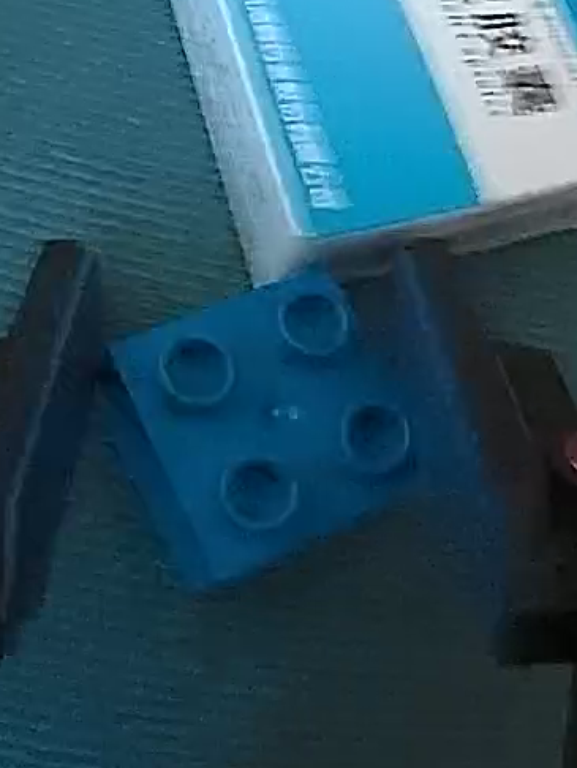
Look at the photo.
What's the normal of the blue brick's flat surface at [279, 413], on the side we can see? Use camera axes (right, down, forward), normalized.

x=0.19, y=-0.25, z=-0.95

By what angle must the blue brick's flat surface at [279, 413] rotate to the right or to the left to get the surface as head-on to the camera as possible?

Turn it to the left by 11°.

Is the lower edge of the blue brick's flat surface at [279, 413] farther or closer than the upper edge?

Closer.

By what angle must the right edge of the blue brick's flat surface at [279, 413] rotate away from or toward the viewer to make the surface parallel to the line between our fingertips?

Turn it toward the viewer by 7°.

